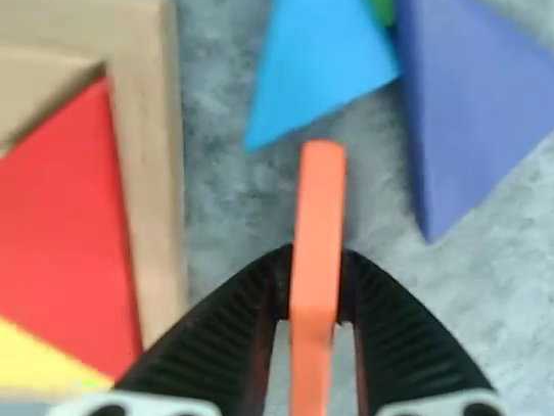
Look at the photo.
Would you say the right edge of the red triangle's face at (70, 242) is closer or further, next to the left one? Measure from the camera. closer
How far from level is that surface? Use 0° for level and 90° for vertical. 1°
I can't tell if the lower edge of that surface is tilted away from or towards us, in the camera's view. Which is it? away from us
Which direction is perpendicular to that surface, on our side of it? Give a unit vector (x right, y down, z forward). (-0.09, 0.62, -0.78)
